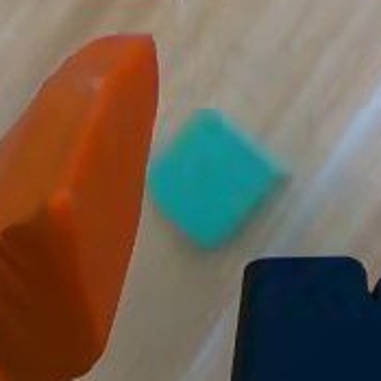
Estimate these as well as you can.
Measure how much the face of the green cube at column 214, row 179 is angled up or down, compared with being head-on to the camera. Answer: 1° up
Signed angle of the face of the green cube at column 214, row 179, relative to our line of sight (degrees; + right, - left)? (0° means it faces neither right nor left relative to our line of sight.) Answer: -13
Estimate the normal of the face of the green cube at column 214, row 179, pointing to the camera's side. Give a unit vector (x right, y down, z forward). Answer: x=-0.25, y=0.00, z=-0.97
